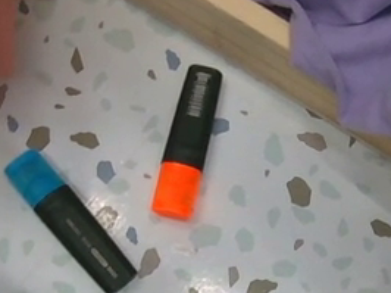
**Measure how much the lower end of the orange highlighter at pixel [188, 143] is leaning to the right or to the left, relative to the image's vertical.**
12° to the left

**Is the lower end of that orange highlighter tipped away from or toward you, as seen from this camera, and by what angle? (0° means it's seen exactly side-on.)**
24° toward me

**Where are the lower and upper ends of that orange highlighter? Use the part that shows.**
[172, 218] and [205, 66]

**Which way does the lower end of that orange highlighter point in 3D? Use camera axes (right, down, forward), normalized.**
x=-0.20, y=0.89, z=-0.40

